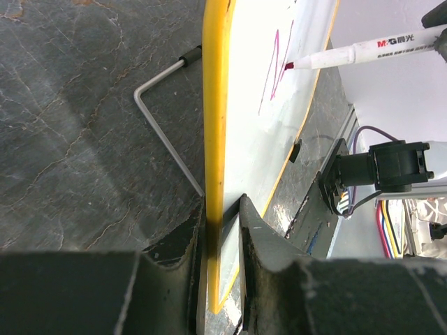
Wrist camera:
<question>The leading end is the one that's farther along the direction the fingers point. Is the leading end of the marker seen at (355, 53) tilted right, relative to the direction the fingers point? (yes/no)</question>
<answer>No.</answer>
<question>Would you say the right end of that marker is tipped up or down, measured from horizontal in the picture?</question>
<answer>Up.</answer>
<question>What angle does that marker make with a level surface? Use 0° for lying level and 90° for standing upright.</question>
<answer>78 deg.</answer>
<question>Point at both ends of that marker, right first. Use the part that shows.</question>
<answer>(446, 36) and (285, 67)</answer>
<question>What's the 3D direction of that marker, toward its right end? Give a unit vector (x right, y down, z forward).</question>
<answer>x=0.88, y=-0.03, z=-0.47</answer>
